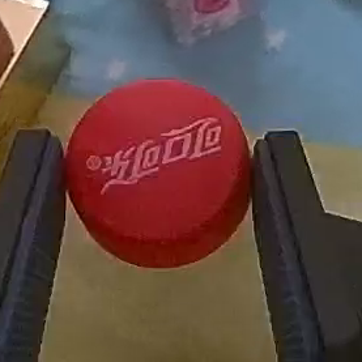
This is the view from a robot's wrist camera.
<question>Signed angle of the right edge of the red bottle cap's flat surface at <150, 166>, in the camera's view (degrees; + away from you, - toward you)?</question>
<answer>-6</answer>
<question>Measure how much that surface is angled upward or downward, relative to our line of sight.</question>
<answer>Upward by 21 deg.</answer>
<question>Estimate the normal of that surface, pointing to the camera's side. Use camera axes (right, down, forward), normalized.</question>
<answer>x=-0.07, y=-0.35, z=-0.94</answer>
